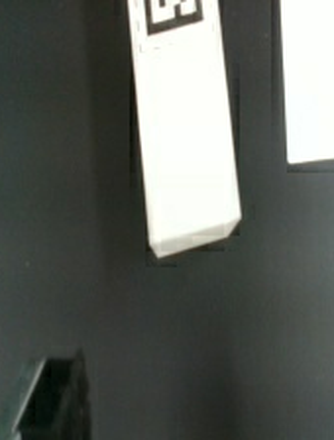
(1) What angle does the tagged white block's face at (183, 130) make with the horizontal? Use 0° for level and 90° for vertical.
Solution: 1°
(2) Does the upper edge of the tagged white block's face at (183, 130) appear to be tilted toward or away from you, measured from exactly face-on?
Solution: Away
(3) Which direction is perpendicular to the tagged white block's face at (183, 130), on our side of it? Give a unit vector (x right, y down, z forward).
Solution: [-0.05, -0.16, -0.99]
